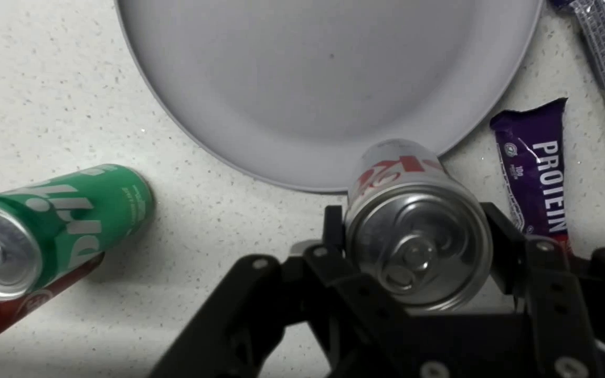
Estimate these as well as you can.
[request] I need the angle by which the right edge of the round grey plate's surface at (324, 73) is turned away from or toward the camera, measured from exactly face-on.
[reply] Toward by 7 degrees
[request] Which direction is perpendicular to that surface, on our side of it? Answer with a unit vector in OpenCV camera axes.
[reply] [-0.18, 0.23, -0.96]
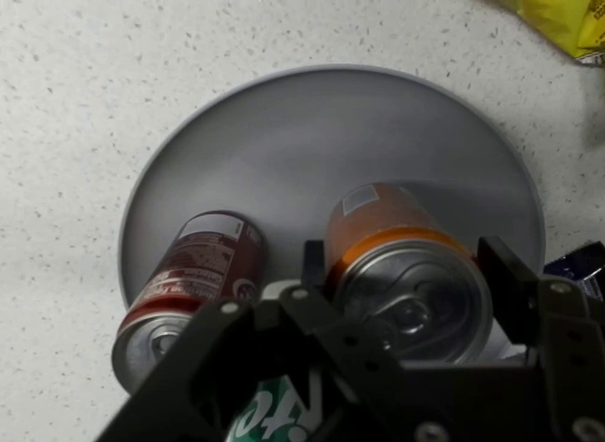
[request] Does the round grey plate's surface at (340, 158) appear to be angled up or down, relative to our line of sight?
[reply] Down
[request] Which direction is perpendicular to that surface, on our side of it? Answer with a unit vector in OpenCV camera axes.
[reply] [0.01, 0.42, -0.91]
